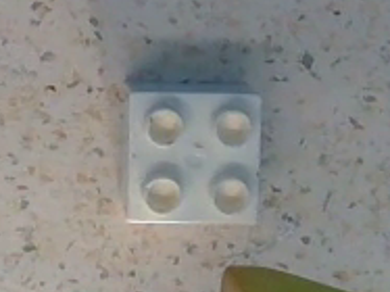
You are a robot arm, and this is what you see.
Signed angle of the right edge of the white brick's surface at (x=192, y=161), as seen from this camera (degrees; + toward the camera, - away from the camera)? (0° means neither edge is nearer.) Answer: -10
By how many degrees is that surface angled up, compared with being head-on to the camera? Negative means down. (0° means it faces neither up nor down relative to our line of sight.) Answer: -11
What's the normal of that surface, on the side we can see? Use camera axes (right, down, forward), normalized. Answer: (0.18, 0.17, -0.97)
